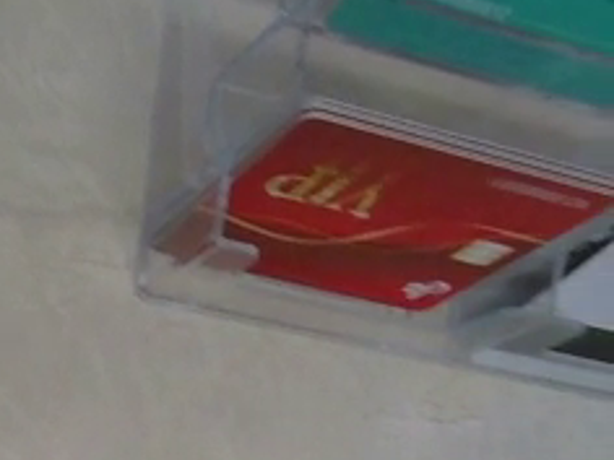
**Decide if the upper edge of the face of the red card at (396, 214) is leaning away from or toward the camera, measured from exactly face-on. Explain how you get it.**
Normal (right, down, forward): x=0.15, y=0.82, z=-0.55
Result: Toward.

